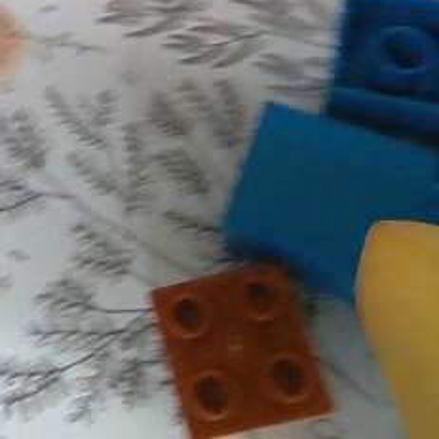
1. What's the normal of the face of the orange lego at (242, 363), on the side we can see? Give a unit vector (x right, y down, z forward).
(-0.04, -0.28, -0.96)
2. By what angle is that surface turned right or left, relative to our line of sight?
1° left
